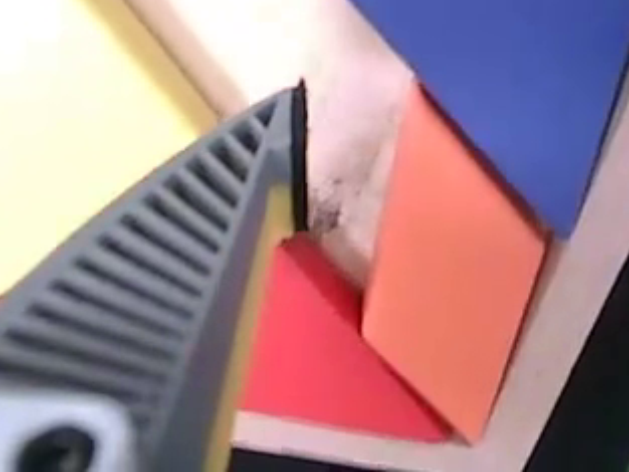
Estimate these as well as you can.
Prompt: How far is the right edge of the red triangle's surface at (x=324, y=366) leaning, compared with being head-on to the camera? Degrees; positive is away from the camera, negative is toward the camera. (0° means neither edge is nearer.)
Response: -6

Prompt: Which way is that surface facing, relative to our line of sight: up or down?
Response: down

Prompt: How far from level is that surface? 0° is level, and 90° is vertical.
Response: 2°

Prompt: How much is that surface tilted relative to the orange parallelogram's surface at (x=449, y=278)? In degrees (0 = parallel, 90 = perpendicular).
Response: 3°

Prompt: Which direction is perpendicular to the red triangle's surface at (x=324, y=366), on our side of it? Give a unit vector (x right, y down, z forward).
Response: x=-0.08, y=0.64, z=-0.76

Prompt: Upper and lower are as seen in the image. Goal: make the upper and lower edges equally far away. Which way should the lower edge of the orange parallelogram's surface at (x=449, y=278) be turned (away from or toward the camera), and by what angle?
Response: turn it toward the camera by 41°

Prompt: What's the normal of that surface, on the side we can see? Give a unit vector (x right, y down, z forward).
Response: x=-0.05, y=0.62, z=-0.78

